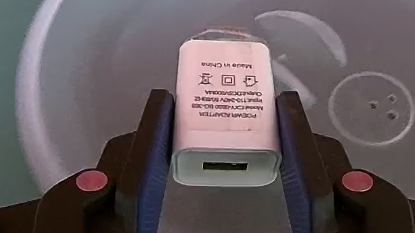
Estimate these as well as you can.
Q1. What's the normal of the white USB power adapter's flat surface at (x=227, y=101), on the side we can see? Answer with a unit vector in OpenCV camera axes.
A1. [-0.01, -0.41, -0.91]

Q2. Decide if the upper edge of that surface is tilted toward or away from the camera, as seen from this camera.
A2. away

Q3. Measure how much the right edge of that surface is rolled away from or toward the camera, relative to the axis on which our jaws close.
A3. 0°

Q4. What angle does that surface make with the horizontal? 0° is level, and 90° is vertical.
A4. 9°

